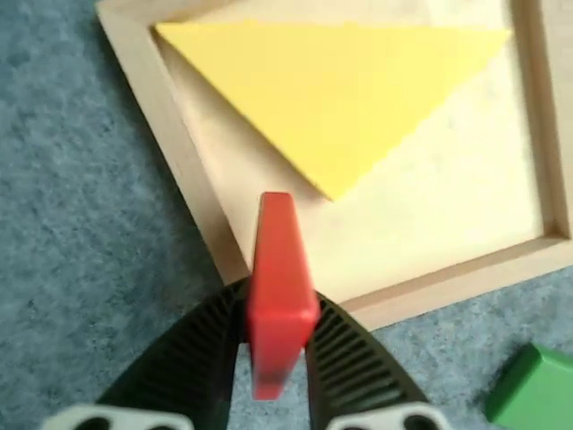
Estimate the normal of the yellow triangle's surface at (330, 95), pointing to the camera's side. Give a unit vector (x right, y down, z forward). x=0.04, y=0.31, z=-0.95
